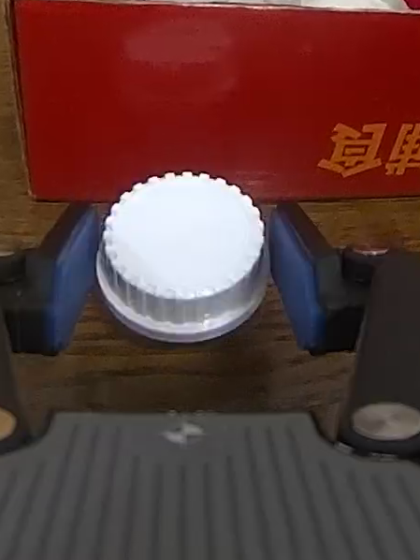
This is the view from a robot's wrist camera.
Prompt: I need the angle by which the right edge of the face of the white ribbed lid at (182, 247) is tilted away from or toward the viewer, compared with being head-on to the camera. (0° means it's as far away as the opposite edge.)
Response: toward by 4 degrees

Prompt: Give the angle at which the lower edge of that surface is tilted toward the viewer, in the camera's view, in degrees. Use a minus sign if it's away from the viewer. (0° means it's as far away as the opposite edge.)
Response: 38

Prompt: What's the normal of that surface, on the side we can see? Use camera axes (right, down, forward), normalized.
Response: x=-0.03, y=-0.58, z=-0.82

